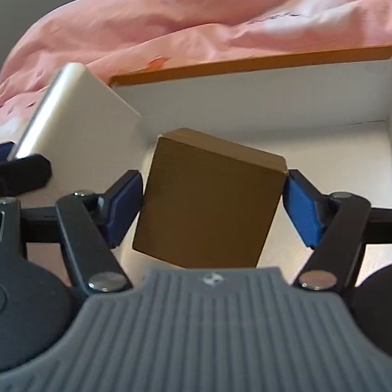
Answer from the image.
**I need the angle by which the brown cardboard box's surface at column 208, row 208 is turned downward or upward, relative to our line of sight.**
downward by 19 degrees

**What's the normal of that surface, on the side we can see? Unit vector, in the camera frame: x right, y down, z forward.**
x=-0.16, y=0.28, z=-0.95

